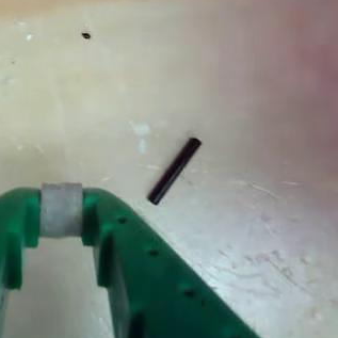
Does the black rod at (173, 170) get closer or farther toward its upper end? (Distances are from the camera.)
Farther.
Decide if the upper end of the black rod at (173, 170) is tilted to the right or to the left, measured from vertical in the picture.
Right.
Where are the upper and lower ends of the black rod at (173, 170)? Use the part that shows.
(197, 138) and (150, 202)
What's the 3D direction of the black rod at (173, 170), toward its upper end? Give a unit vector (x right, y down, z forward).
x=0.56, y=-0.81, z=0.16
